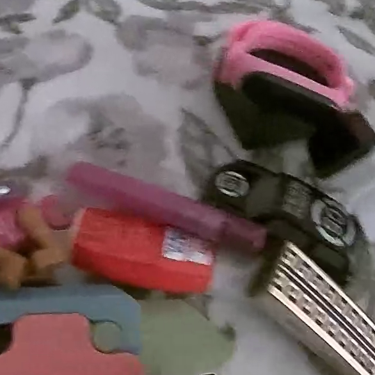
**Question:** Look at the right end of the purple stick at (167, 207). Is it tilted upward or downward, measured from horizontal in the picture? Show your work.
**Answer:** Ends: right (264, 245); left (67, 174)
Result: down

